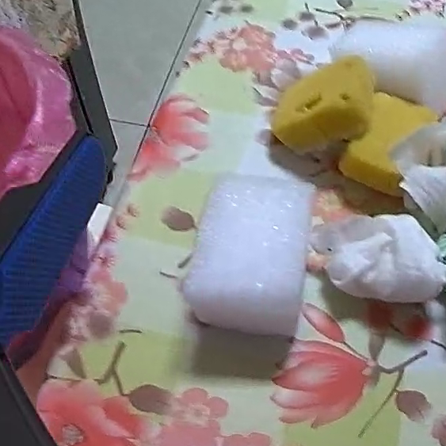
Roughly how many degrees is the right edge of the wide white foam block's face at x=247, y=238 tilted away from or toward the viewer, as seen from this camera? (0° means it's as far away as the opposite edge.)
0 degrees.
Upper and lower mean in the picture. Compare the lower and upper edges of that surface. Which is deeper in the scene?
The upper edge.
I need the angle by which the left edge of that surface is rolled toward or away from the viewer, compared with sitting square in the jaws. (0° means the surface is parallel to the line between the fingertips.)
Toward the viewer by 3 degrees.
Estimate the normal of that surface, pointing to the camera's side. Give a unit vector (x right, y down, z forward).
[-0.04, -0.48, -0.88]
